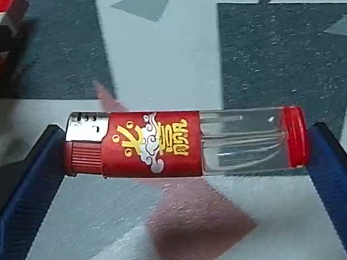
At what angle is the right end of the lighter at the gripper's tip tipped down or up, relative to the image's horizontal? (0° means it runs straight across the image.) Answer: Up by 2 deg.
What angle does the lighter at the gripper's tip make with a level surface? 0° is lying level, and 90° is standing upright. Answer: 7 deg.
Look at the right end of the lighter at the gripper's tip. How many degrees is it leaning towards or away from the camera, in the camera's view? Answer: Away from the camera by 3 deg.
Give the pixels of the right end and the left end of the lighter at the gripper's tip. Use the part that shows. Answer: (309, 136) and (63, 145)
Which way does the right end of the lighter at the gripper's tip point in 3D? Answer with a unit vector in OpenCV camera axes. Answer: [1.00, -0.03, 0.01]
